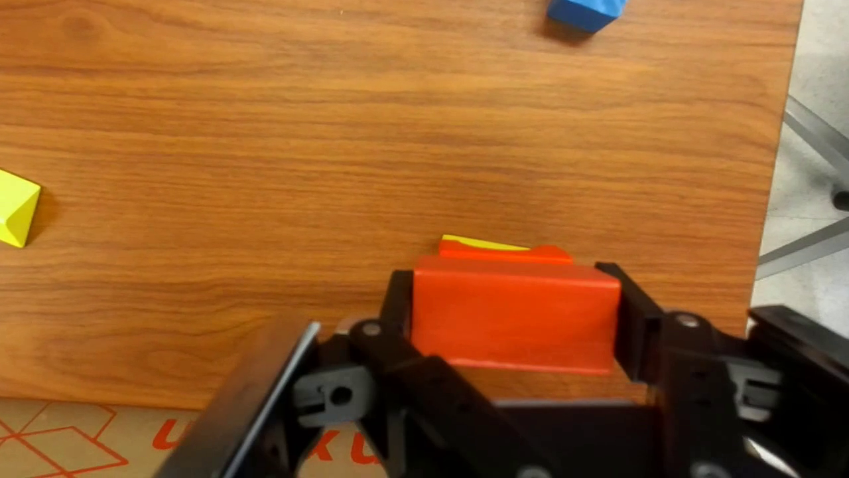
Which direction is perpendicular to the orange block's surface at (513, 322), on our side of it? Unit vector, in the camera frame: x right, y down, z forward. x=-0.08, y=0.20, z=-0.98
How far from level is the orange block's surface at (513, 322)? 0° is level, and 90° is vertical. 3 deg.
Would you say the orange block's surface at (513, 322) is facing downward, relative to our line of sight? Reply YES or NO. YES
